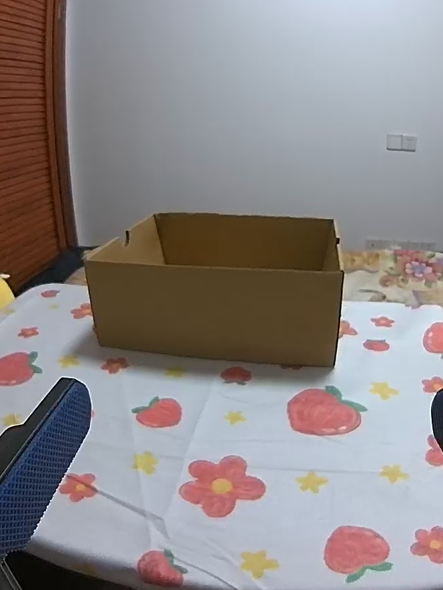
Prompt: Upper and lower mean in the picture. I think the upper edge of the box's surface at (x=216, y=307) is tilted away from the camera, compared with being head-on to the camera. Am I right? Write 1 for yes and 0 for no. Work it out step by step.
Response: Normal (right, down, forward): (-0.21, 0.46, -0.87)
Result: 0

